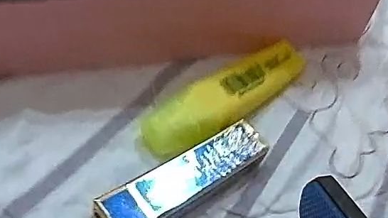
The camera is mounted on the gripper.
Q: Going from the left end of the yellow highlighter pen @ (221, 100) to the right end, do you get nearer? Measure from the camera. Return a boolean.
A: false
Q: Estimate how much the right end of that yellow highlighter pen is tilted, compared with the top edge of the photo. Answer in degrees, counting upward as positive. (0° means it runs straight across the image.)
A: 30
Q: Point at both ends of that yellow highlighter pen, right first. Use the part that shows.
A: (300, 52) and (141, 144)
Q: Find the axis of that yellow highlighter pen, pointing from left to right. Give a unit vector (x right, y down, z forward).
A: x=0.74, y=-0.41, z=0.53
